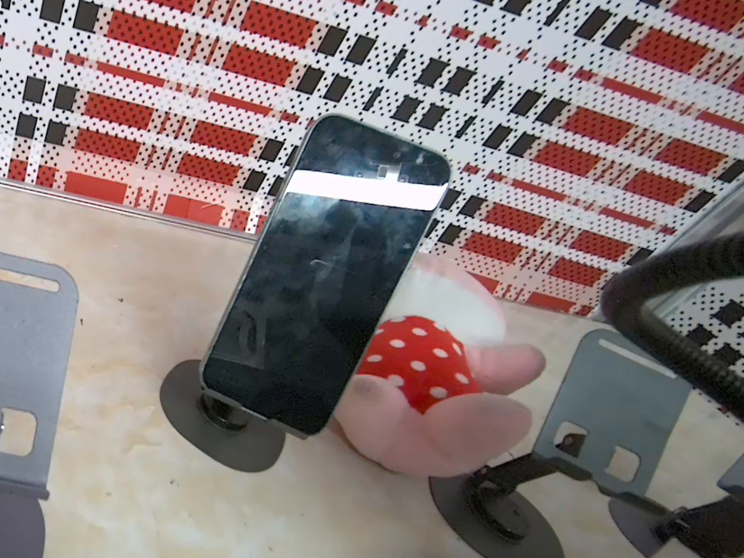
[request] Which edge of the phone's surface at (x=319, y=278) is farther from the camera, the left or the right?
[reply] Right
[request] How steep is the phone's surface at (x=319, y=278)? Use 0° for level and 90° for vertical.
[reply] 60 degrees
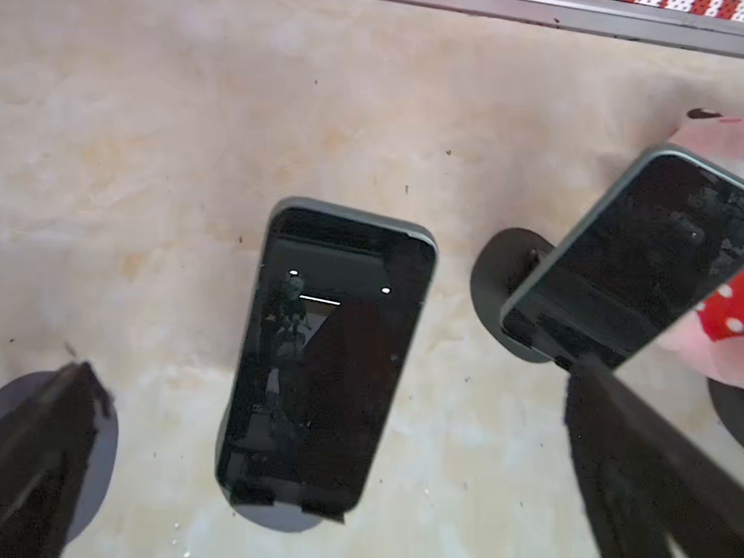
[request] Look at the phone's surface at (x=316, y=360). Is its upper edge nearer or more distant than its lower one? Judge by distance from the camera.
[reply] Nearer
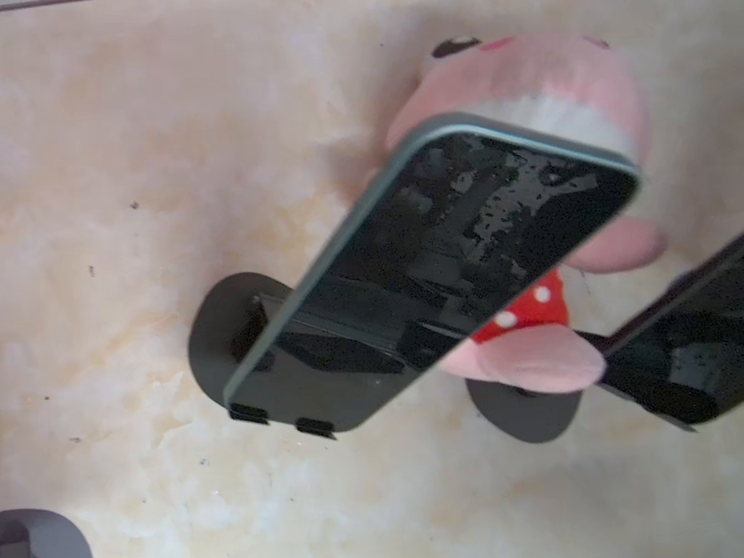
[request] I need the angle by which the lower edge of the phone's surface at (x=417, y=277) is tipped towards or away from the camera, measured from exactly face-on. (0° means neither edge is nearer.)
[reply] 47 degrees away
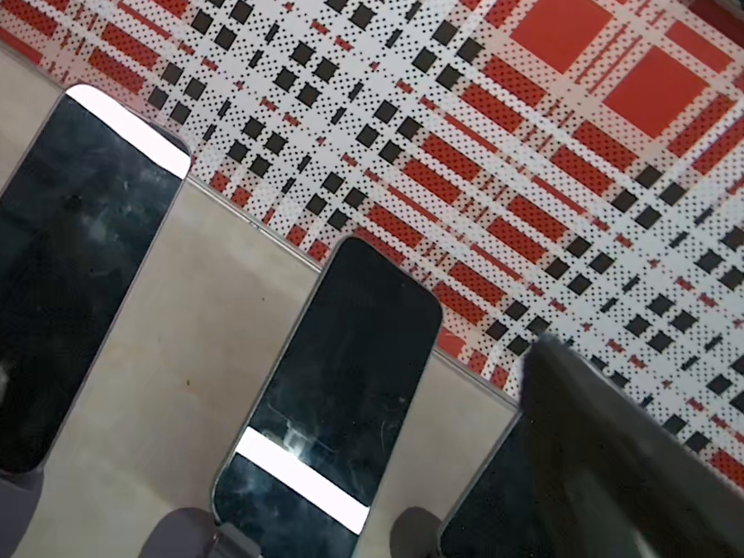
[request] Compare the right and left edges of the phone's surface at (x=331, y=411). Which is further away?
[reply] Right
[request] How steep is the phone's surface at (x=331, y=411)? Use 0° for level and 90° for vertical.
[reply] 44 degrees
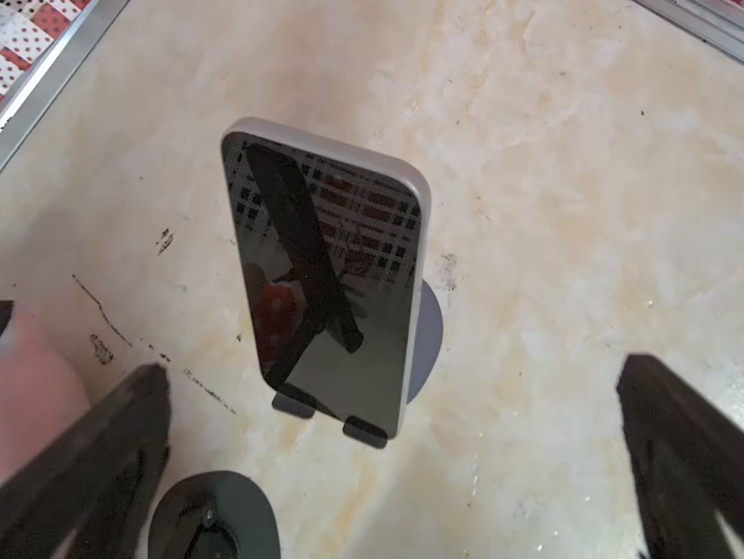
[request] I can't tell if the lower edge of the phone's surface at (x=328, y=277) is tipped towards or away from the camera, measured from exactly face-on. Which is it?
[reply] Away
